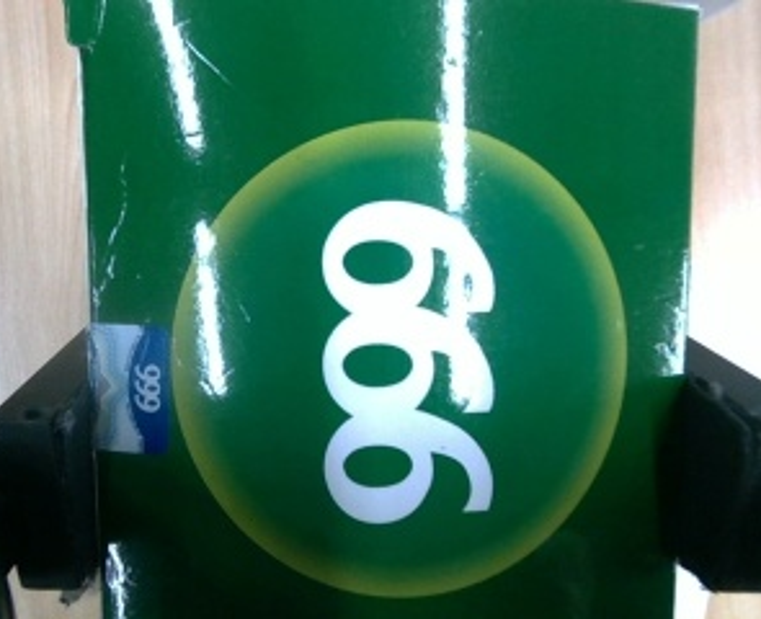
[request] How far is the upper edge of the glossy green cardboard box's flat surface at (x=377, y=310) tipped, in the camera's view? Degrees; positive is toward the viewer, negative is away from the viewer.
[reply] 6
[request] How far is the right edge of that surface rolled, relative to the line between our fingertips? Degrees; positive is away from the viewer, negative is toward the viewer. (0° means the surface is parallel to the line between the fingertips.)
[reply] 2
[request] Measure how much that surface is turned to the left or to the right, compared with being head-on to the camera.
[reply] right by 8°
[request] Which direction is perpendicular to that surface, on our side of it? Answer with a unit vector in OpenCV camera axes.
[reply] x=0.14, y=0.10, z=-0.98
